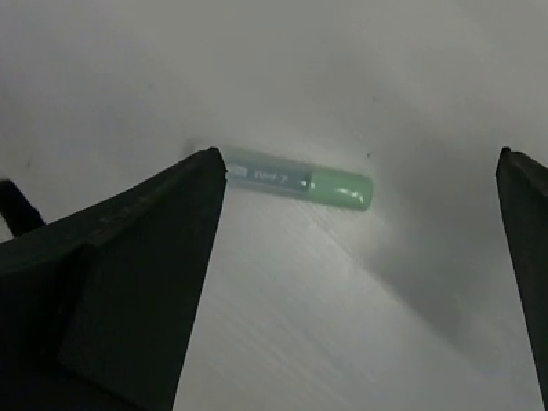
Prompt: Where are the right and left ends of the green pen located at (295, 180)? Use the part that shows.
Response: (373, 197) and (214, 162)

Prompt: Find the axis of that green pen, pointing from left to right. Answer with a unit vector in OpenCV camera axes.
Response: x=0.97, y=0.22, z=0.04

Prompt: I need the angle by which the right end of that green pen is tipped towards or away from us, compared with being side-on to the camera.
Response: Away by 4°.

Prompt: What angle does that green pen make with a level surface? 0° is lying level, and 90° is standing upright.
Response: 7°.

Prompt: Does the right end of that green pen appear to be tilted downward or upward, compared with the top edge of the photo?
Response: Down.

